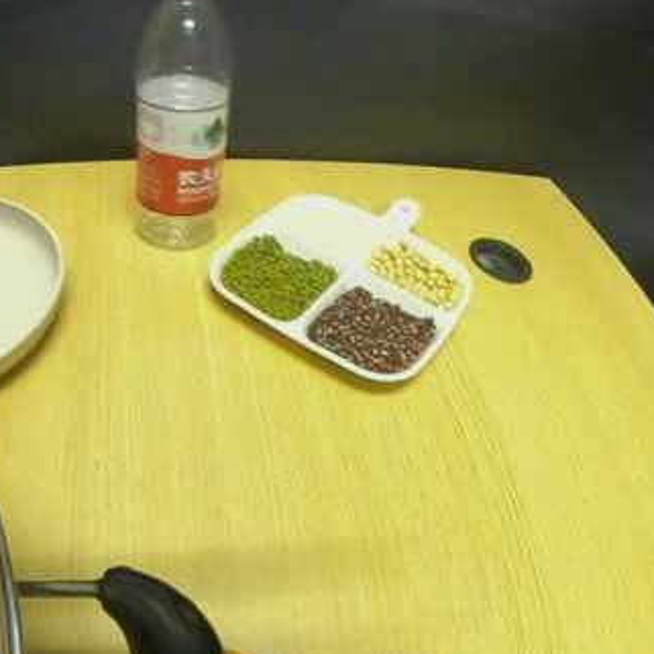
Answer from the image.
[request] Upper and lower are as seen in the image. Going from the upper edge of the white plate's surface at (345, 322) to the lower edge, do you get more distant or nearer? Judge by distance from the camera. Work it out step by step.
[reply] Normal (right, down, forward): x=0.20, y=-0.65, z=-0.73
Result: Nearer
